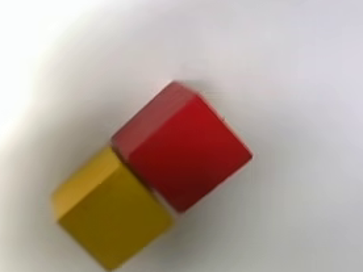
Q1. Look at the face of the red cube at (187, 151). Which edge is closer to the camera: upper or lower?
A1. Upper

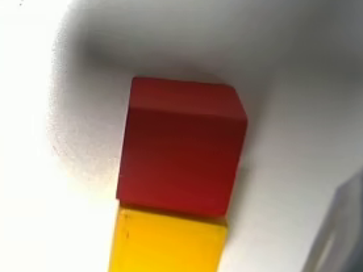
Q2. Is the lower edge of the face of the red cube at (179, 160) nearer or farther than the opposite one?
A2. Farther

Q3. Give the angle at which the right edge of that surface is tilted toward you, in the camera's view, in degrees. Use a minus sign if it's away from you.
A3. -2

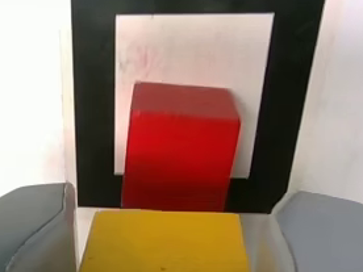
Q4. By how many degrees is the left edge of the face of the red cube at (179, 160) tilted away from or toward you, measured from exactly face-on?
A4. Toward by 2 degrees

